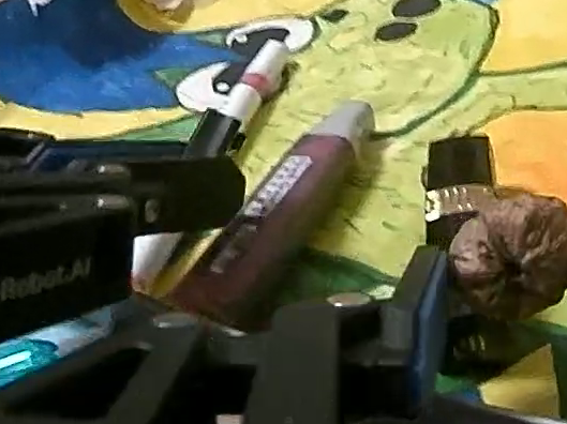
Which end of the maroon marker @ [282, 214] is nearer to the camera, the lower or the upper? lower
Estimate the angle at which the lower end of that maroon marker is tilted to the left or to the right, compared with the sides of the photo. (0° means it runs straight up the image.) 36° left
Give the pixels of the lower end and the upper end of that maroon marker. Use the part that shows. [202, 328] and [365, 101]
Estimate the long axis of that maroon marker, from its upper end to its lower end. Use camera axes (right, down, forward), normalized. x=-0.43, y=0.59, z=-0.68
